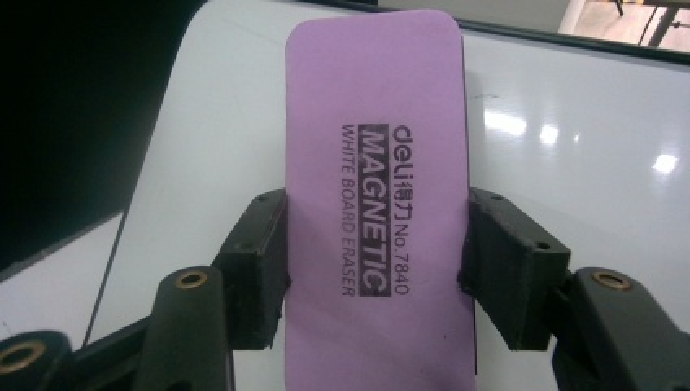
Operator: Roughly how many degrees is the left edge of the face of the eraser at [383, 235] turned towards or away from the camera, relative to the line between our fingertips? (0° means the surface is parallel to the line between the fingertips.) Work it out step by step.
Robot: Normal (right, down, forward): [-0.11, -0.04, -0.99]
Line between the fingertips: [1.00, 0.01, 0.01]
Result: away by 7 degrees
